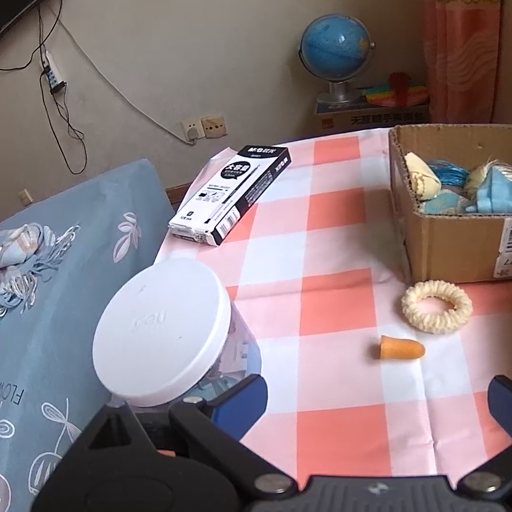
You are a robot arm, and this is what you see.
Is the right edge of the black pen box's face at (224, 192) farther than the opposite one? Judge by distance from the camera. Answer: No
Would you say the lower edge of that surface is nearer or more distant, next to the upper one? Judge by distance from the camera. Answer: Nearer
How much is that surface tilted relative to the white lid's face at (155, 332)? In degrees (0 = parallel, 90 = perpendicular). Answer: 1 degree
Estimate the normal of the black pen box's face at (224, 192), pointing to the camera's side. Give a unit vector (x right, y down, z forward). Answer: (-0.28, -0.68, -0.67)
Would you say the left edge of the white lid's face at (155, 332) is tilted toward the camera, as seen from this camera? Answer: No
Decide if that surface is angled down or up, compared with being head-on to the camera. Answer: Up
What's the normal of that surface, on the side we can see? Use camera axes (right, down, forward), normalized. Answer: (-0.30, -0.68, -0.67)
